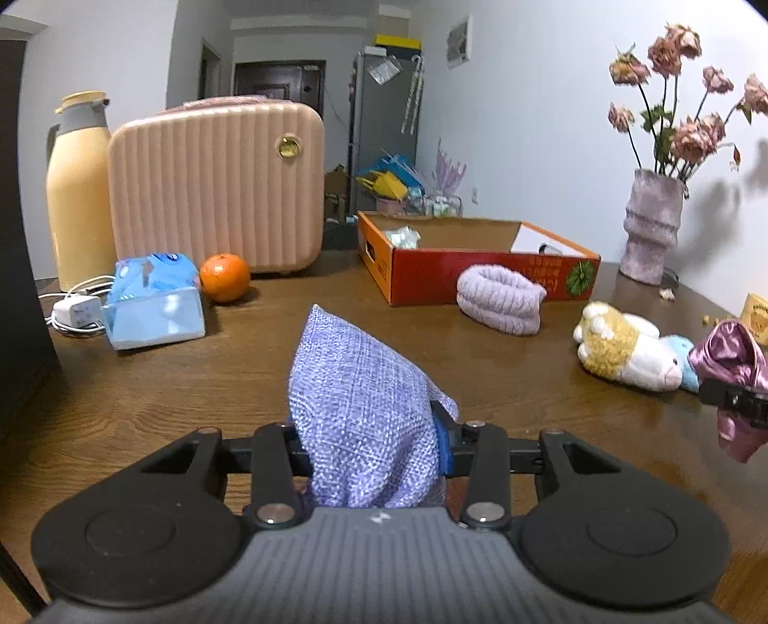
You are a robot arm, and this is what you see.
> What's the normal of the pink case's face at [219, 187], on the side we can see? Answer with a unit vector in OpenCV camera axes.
x=0.25, y=0.43, z=-0.87
